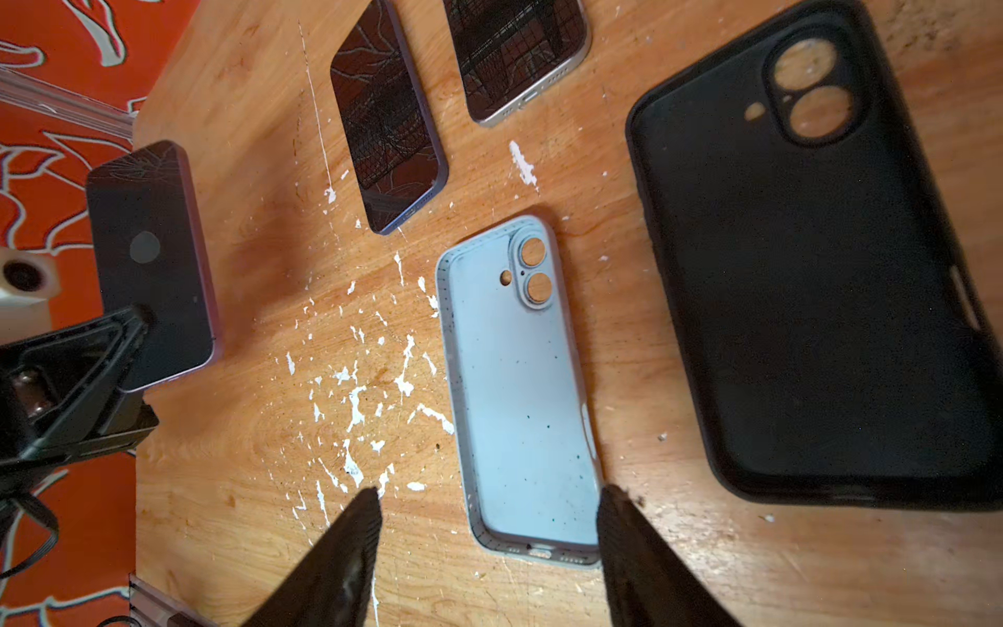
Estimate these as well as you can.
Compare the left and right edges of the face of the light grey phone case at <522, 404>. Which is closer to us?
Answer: right
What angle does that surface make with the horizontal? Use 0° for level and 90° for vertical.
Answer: 0°
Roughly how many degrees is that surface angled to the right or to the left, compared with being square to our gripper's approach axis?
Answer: left by 38°
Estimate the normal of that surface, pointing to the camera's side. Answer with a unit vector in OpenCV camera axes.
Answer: (-0.53, -0.02, -0.85)
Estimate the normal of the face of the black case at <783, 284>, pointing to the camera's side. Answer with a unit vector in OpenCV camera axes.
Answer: (-0.54, -0.01, -0.84)
